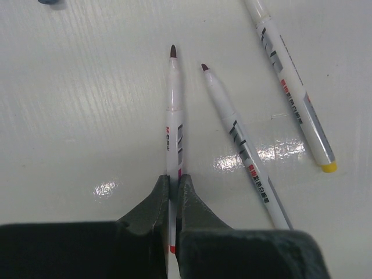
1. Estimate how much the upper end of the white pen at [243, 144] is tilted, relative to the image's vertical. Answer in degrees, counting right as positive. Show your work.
Ends: upper [202, 64]; lower [286, 231]
Result: -27
